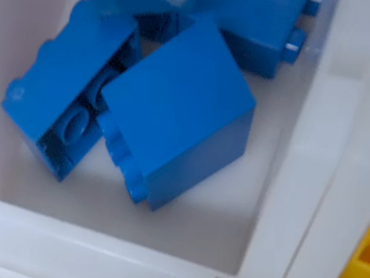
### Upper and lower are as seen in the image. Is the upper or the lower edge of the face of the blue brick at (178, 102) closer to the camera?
lower

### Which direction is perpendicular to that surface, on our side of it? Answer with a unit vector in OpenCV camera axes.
[-0.02, -0.43, -0.90]

